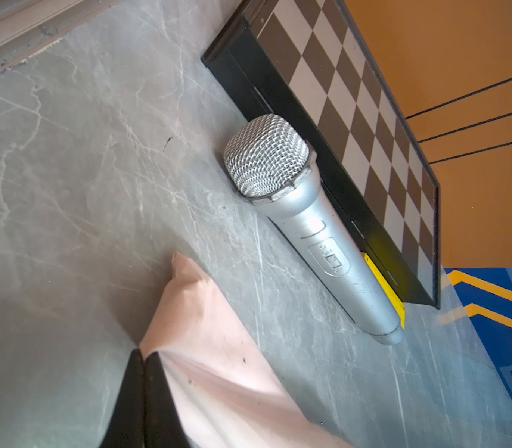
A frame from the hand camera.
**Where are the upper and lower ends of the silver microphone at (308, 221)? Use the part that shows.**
(243, 127) and (393, 344)

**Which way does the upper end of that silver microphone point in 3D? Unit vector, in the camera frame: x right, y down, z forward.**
x=-0.49, y=-0.61, z=-0.63

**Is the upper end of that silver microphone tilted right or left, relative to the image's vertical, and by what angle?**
Left by 35 deg.

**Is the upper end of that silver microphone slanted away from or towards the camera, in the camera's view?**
Towards the camera.

